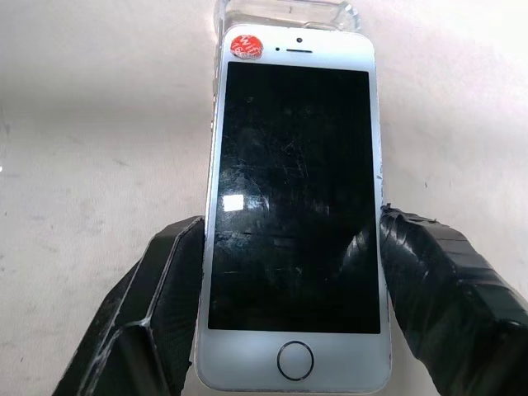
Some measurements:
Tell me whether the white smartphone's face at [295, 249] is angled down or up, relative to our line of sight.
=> Up.
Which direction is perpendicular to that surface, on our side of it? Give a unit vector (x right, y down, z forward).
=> (0.06, -0.29, -0.95)
